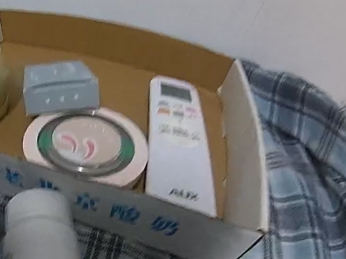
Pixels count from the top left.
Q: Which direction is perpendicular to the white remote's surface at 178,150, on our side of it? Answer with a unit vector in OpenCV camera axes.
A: x=0.26, y=-0.76, z=-0.60
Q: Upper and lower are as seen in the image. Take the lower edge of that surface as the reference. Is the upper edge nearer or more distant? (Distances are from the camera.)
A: more distant
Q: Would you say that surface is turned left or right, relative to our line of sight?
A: right
